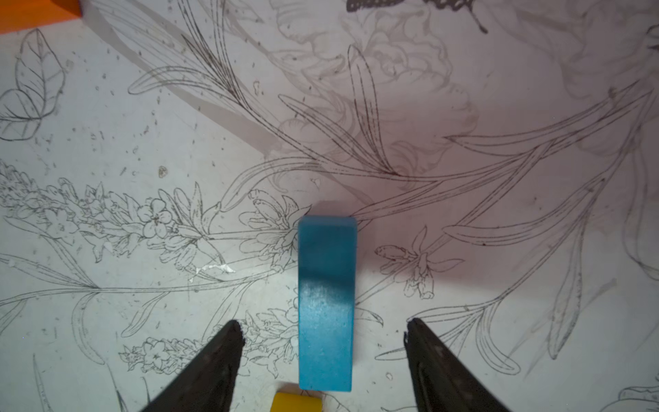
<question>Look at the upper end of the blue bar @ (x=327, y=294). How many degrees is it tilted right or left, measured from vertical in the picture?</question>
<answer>2° right.</answer>
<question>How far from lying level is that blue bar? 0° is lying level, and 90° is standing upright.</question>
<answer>0°.</answer>
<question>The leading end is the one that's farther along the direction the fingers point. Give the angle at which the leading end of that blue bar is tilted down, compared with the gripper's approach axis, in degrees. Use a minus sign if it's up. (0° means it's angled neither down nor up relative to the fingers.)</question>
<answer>-73</answer>
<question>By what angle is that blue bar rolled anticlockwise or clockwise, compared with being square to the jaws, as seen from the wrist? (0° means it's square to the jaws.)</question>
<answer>2° clockwise.</answer>
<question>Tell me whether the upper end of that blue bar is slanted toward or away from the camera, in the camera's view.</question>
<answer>Toward.</answer>
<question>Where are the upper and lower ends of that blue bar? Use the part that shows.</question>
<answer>(x=330, y=216) and (x=323, y=390)</answer>
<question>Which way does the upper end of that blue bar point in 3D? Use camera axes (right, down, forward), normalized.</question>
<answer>x=0.04, y=-0.98, z=-0.18</answer>
